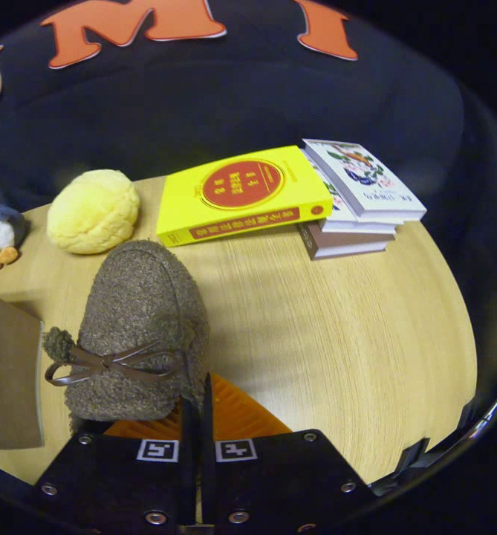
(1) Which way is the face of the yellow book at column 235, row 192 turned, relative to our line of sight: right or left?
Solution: Left.
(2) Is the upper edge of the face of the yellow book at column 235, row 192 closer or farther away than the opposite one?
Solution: Farther away.
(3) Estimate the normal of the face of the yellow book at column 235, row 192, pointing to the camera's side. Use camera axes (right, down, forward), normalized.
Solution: [-0.22, -0.47, -0.86]
